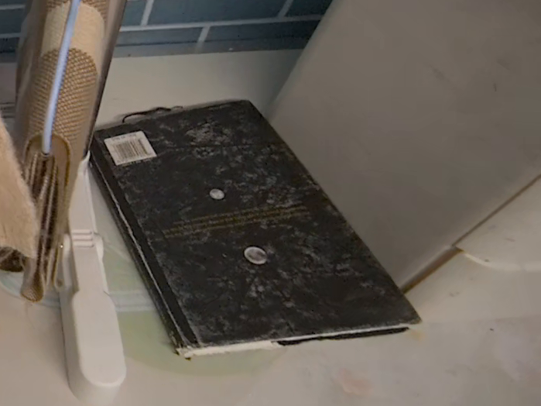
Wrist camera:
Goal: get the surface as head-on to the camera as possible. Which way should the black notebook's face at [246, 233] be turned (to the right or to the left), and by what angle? turn it to the left by 23 degrees
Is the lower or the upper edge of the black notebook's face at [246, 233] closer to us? the lower edge
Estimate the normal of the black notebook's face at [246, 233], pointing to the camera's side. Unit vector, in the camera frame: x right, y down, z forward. x=0.33, y=-0.57, z=-0.75
